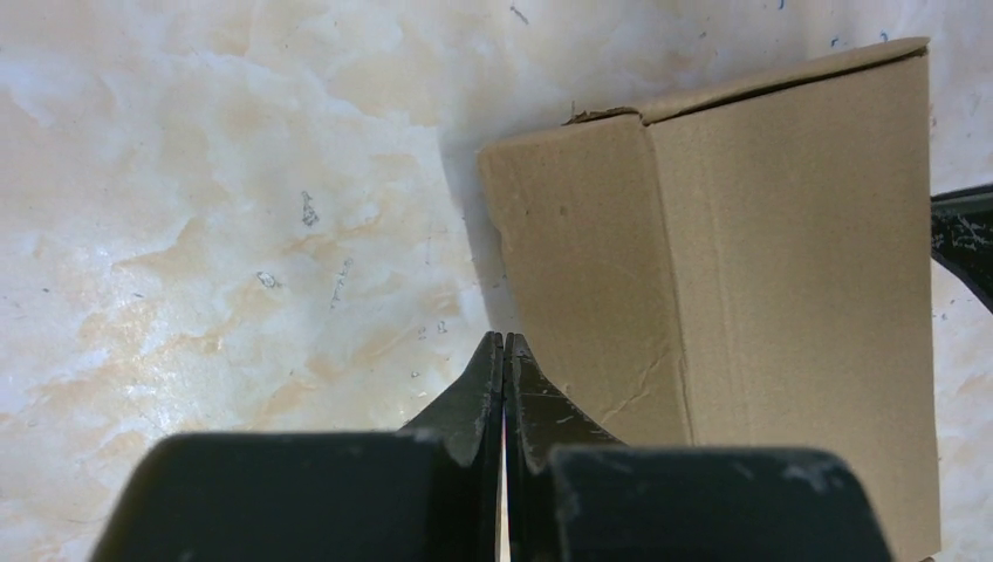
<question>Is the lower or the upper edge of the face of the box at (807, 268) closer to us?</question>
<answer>upper</answer>
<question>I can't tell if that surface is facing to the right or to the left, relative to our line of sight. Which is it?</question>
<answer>right</answer>
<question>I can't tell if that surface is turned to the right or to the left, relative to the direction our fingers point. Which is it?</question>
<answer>right</answer>
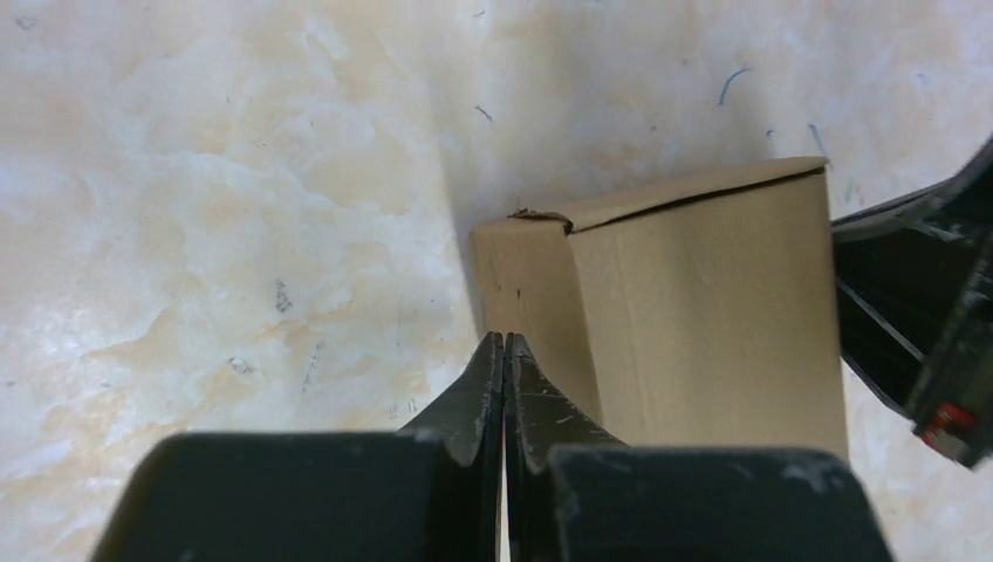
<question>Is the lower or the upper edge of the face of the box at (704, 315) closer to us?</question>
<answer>upper</answer>
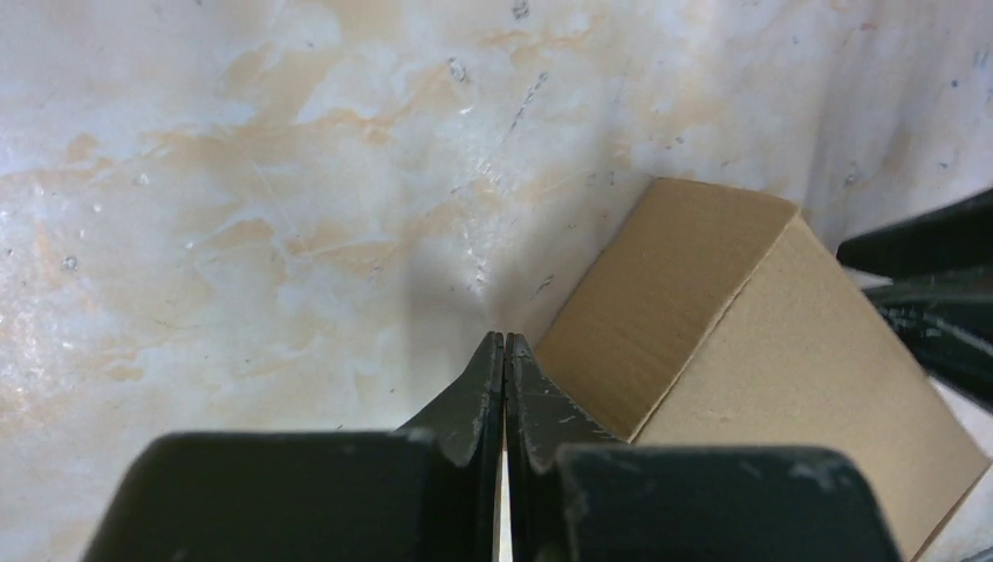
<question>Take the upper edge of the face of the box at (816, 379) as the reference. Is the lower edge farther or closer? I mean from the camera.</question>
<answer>farther</answer>
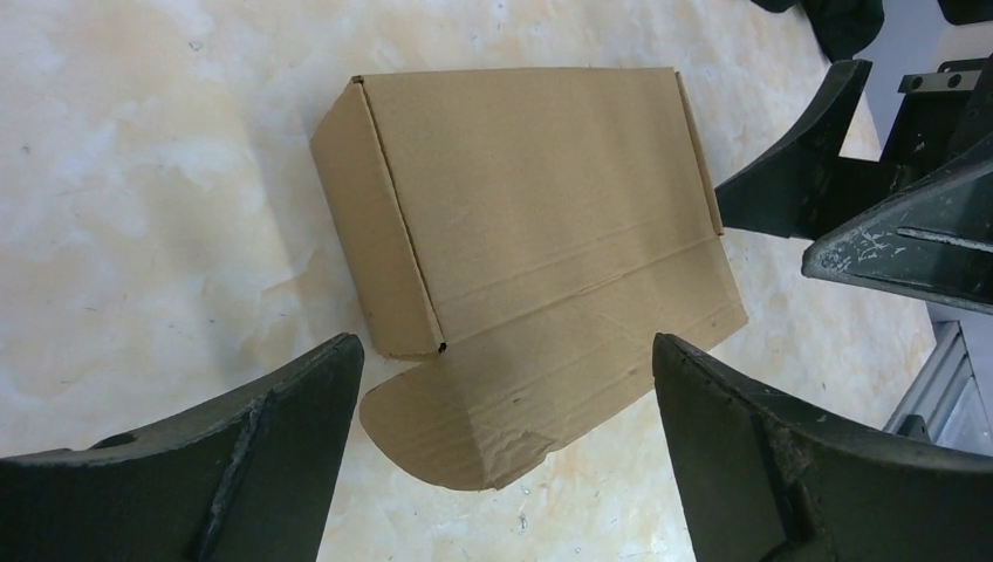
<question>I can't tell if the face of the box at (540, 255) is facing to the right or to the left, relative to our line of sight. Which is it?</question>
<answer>right</answer>
